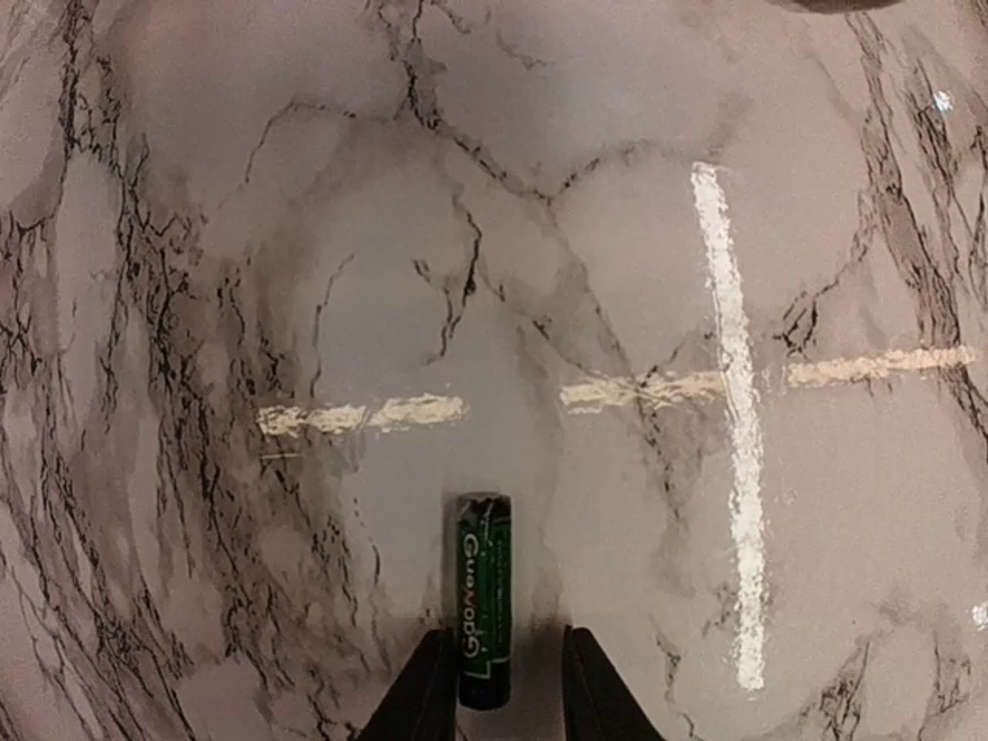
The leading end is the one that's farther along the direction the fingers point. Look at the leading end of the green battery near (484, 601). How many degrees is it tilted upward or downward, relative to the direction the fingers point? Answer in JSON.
{"direction": "up", "degrees": 59}
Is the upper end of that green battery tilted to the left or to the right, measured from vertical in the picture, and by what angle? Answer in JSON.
{"direction": "left", "degrees": 1}
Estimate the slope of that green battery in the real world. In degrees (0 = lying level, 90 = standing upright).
5°
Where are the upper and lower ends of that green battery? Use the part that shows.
(483, 494) and (486, 709)
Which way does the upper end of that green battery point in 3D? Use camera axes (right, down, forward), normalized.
[0.00, -0.99, 0.14]
